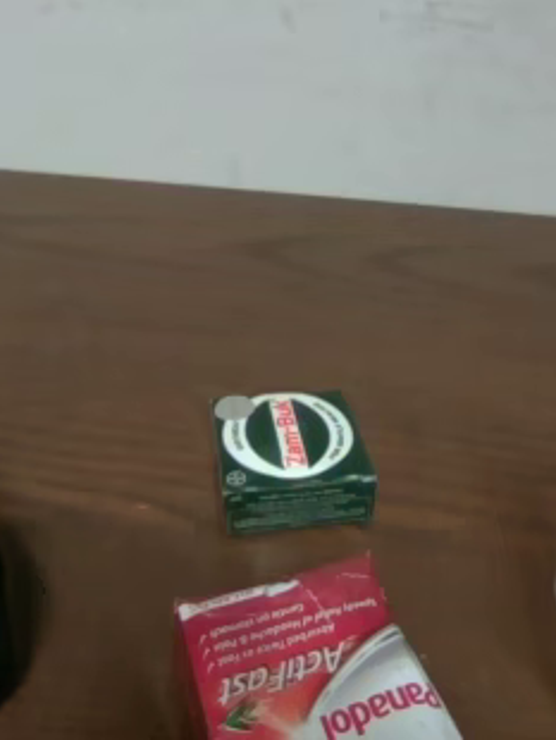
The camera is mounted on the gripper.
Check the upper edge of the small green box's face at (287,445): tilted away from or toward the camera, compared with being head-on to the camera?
Away
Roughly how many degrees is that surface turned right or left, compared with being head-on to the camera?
Right by 9°
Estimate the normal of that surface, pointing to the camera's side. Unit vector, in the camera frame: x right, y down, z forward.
[0.11, -0.73, -0.67]
